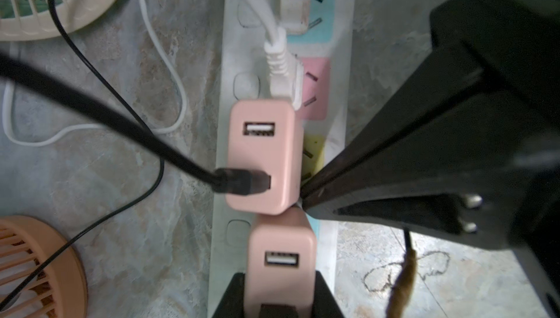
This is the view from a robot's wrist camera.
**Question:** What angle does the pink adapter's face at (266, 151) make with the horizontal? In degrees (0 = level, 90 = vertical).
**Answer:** 6°

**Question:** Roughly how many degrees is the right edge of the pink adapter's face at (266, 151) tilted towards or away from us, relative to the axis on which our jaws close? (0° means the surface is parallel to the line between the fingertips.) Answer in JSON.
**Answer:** {"direction": "towards", "degrees": 12}

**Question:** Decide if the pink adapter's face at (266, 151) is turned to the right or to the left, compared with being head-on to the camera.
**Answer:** left

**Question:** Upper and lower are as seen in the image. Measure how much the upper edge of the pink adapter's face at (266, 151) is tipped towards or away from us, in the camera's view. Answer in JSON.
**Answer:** {"direction": "away", "degrees": 6}

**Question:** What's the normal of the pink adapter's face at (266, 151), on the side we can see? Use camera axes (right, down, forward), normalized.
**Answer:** (-0.19, -0.07, -0.98)

